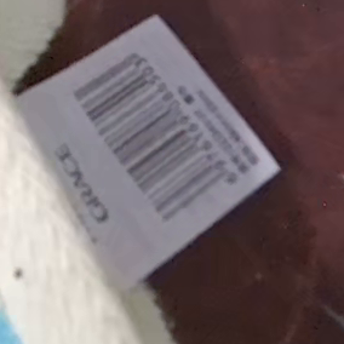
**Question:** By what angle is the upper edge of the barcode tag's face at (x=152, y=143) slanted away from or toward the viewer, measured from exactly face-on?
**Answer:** Away by 7 degrees.

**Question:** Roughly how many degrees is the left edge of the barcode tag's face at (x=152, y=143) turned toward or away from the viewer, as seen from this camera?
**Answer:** Toward by 2 degrees.

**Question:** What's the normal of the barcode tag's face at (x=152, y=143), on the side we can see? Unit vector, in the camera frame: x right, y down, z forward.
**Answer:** (0.05, -0.10, -0.99)

